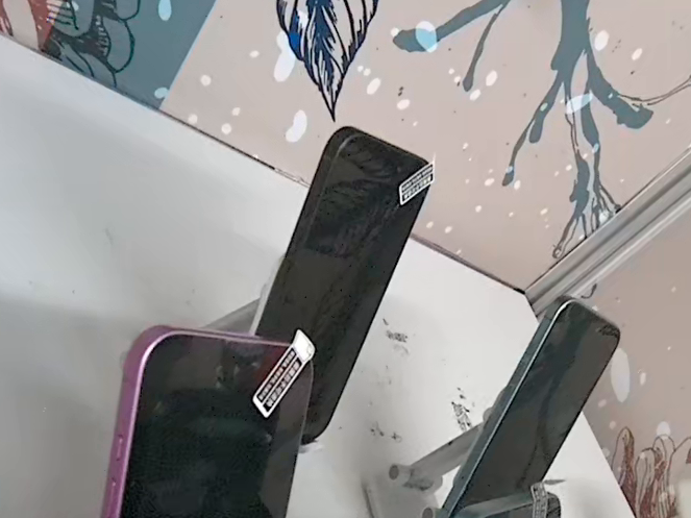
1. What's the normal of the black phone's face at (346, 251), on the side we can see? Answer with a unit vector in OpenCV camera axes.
(0.67, 0.43, -0.61)
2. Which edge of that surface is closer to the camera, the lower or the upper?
upper
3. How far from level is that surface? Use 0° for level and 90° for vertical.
65°
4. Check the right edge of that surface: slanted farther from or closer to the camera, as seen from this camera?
farther
